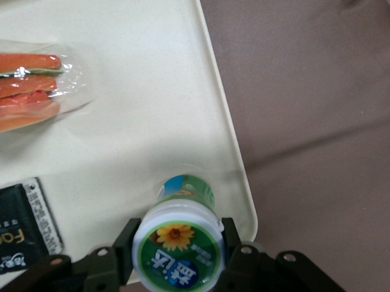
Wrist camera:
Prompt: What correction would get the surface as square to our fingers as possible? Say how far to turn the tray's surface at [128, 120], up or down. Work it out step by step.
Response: Normal (right, down, forward): (-0.02, 0.15, -0.99)
Fingers: (0.02, -0.13, 0.99)
Result: turn it 1 degree up

